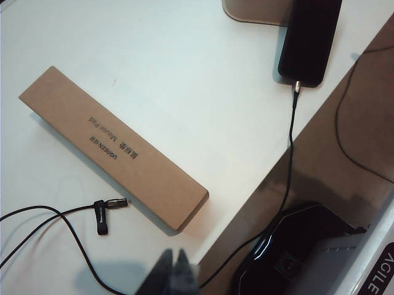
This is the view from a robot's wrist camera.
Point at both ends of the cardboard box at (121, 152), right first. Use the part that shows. (195, 213) and (35, 81)
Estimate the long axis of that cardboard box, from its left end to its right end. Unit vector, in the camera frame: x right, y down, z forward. x=0.77, y=0.61, z=-0.18
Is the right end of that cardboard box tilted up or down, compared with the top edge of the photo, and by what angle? Down by 40 degrees
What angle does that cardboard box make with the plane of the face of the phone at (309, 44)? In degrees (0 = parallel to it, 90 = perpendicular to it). 20 degrees
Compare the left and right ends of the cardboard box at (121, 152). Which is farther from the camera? Left
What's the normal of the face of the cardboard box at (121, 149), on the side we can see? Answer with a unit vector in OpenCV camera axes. x=0.00, y=-0.28, z=-0.96
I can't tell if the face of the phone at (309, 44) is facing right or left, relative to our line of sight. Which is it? Right
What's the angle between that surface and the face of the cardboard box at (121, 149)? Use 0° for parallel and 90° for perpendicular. 22 degrees
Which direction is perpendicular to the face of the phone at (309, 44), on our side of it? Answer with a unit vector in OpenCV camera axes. x=0.18, y=0.05, z=-0.98
